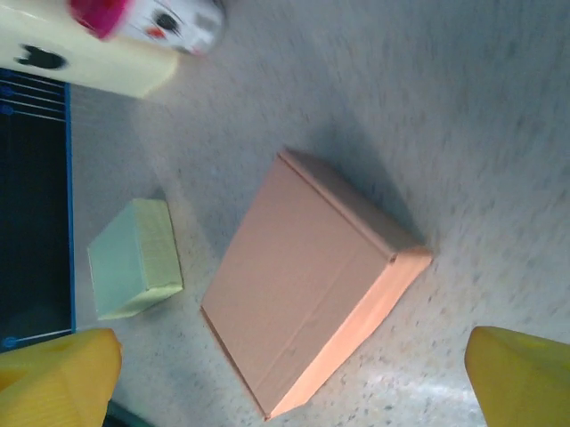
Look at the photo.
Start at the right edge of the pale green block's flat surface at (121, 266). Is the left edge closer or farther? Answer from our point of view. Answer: farther
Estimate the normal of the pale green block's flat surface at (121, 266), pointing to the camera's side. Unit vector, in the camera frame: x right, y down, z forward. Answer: x=-0.67, y=-0.03, z=-0.74
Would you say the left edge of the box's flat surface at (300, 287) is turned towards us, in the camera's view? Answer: no
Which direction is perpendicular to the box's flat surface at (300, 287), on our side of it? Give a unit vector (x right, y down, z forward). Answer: x=-0.69, y=-0.02, z=-0.73
